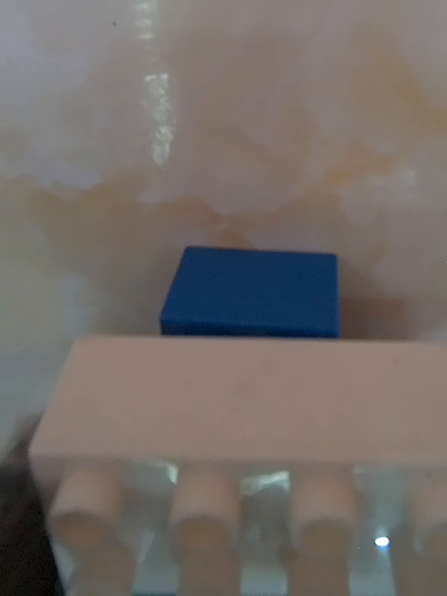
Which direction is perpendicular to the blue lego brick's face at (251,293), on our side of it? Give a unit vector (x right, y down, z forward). (-0.04, -0.73, -0.68)
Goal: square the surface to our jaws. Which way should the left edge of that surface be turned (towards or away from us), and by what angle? Turn it towards us by 1 degree.
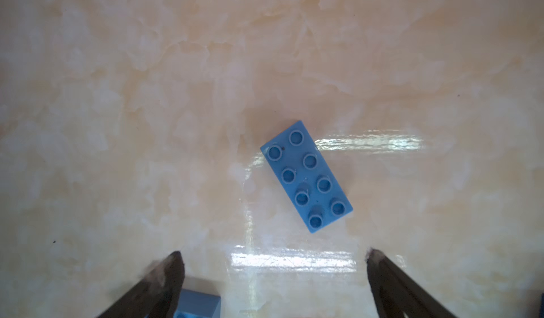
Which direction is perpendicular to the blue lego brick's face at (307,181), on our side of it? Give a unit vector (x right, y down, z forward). (-0.11, 0.06, -0.99)
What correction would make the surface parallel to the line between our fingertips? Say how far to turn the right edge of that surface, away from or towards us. Turn it away from us by 6 degrees.
